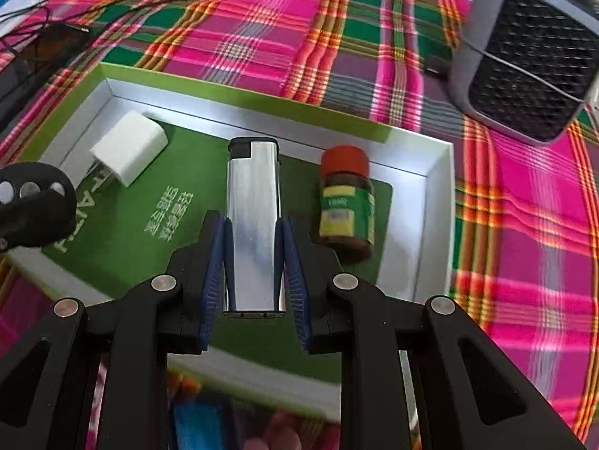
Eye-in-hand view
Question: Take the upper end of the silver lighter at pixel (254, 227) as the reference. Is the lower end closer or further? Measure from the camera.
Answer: Closer.

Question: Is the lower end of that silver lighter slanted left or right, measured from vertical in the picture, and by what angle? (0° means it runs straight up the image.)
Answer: Right by 1°.

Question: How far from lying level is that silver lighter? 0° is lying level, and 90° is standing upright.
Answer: 6°.

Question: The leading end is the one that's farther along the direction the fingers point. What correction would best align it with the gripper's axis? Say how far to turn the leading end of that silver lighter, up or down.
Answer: Turn it down by 43°.

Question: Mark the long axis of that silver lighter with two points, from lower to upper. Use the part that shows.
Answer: (256, 317) and (252, 137)

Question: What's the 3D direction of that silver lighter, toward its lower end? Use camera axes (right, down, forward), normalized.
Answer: x=0.08, y=0.96, z=-0.28

